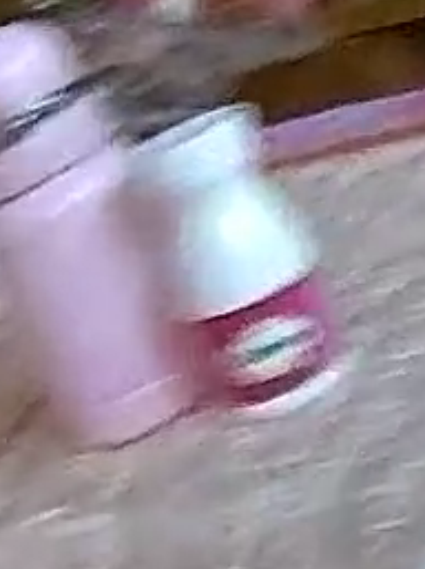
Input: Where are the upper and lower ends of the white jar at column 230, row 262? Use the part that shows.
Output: column 180, row 120 and column 284, row 404
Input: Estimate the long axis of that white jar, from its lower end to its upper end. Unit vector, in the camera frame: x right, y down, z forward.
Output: [-0.38, -0.91, -0.15]
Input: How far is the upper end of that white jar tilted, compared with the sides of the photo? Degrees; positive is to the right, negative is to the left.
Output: -20
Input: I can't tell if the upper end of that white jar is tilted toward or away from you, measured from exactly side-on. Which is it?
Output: Toward
